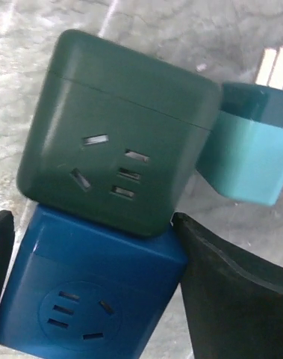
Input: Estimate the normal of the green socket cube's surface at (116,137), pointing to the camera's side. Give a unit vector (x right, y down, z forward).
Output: (0.16, 0.25, -0.95)
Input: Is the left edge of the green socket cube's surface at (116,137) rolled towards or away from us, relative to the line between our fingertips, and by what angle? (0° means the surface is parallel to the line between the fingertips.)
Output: Towards by 3 deg
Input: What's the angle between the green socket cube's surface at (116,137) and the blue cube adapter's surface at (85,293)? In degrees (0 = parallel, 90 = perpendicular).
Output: 2 deg
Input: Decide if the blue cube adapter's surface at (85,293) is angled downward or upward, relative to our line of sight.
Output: Down
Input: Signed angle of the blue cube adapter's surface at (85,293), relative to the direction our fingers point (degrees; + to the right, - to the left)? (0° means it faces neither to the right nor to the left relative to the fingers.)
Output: 2
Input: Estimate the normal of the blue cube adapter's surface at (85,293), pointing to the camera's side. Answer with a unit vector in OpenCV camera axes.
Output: (0.14, 0.26, -0.96)
